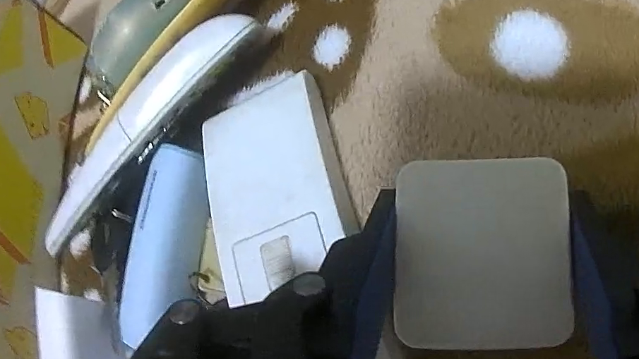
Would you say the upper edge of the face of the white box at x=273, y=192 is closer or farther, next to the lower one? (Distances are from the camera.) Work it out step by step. Normal (right, down, forward): x=-0.46, y=-0.29, z=-0.84
Result: Farther
